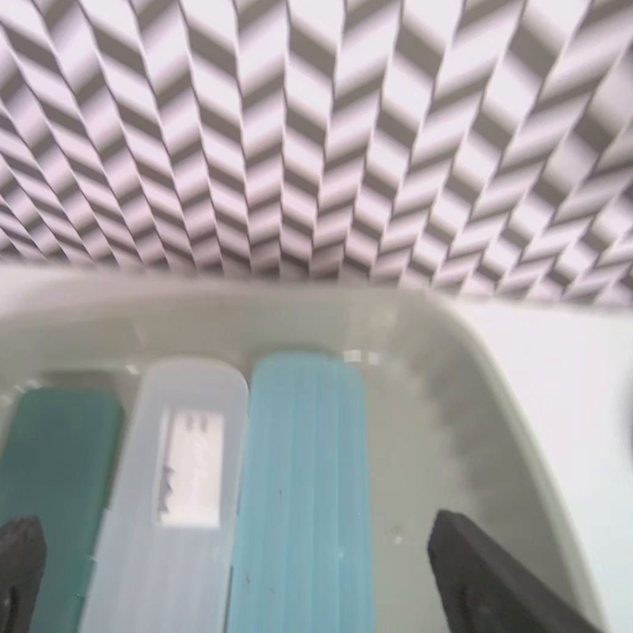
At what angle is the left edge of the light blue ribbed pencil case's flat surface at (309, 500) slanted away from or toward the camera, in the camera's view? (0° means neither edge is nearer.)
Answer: Toward by 8°
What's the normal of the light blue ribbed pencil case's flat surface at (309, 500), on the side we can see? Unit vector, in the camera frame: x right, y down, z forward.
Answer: [0.16, -0.48, -0.86]
